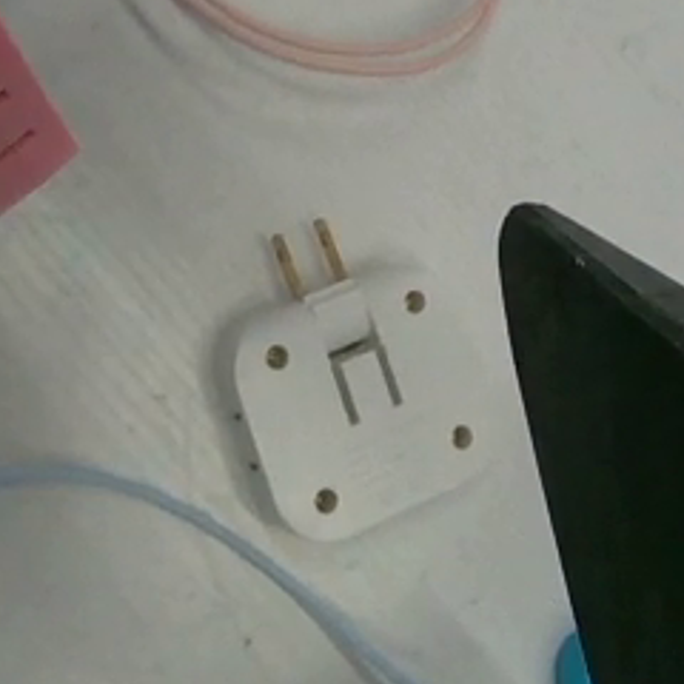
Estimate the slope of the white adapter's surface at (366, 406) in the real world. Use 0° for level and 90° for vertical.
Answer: 1°
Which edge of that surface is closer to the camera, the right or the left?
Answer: left
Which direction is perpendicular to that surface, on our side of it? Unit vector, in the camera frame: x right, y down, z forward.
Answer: x=0.40, y=-0.01, z=-0.92
